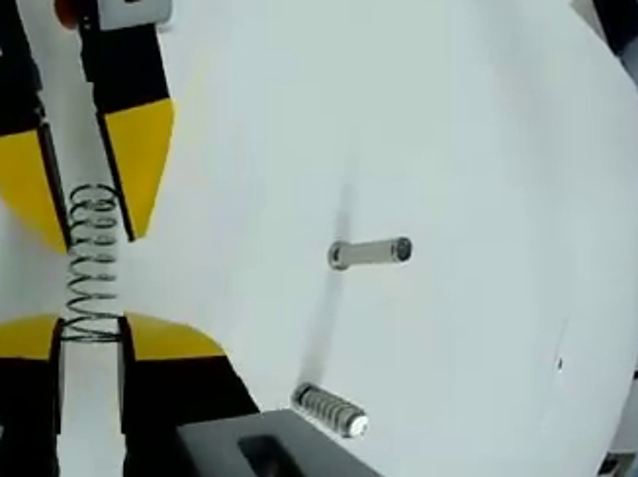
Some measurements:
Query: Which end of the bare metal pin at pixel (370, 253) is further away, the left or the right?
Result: The left end.
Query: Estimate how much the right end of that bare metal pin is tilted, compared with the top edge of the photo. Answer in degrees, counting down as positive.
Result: -4
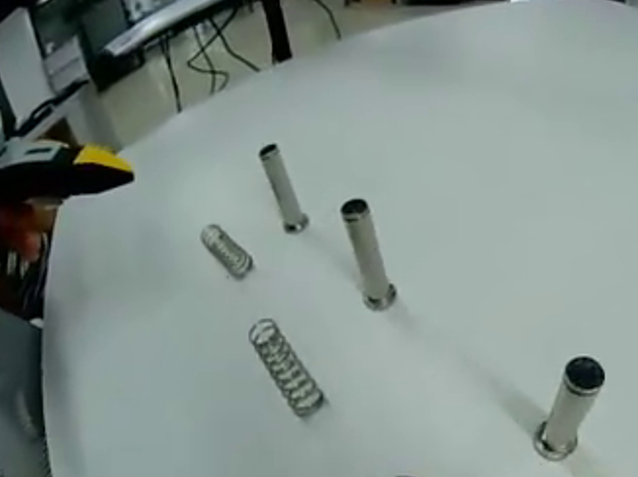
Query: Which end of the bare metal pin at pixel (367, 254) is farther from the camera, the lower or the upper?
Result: The lower end.
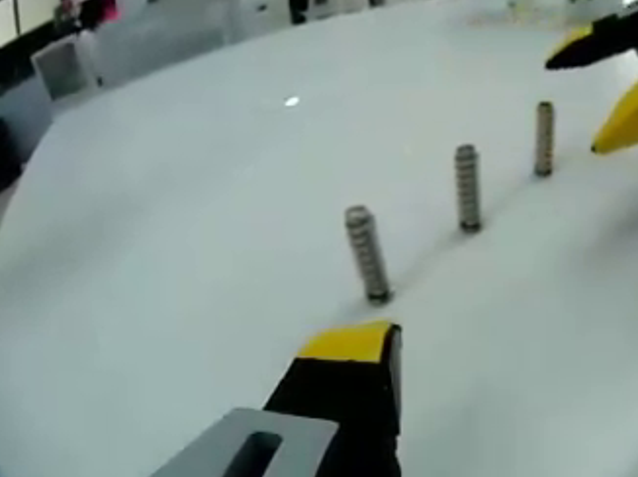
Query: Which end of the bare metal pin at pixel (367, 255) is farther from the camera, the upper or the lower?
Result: The lower end.
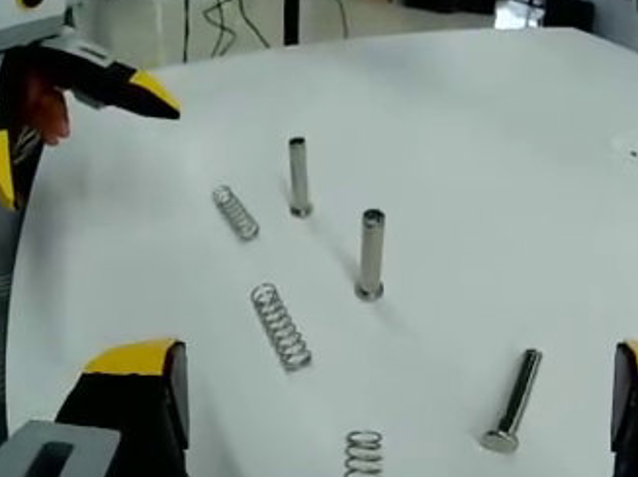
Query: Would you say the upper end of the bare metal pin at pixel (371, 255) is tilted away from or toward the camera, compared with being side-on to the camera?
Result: Toward the camera.
